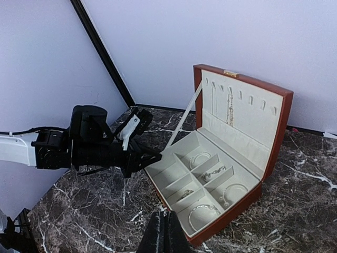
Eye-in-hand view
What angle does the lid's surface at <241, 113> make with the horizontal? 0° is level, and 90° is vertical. 75 degrees
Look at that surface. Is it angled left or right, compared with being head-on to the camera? Left
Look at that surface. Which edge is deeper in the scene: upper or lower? Lower
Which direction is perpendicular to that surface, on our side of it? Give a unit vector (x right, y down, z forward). (-0.88, 0.33, -0.34)
